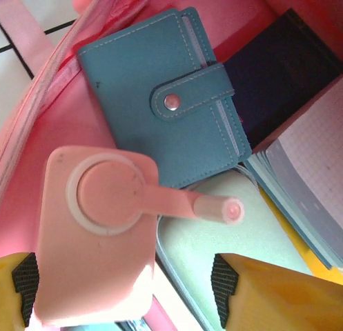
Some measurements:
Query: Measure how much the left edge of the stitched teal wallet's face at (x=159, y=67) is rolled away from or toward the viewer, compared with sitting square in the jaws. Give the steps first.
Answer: Normal (right, down, forward): [0.22, 0.01, -0.97]
Line between the fingertips: [0.98, 0.00, 0.18]
Result: 3 degrees toward the viewer
